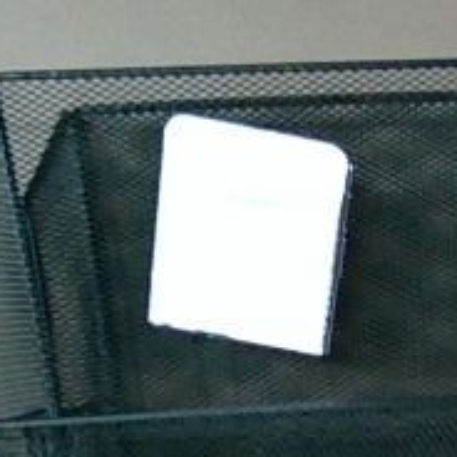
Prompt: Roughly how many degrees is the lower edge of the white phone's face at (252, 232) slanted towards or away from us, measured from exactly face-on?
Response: 3° away

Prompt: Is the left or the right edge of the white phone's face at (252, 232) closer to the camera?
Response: Right

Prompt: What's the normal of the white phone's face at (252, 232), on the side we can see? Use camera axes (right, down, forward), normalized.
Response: [-0.25, 0.05, -0.97]

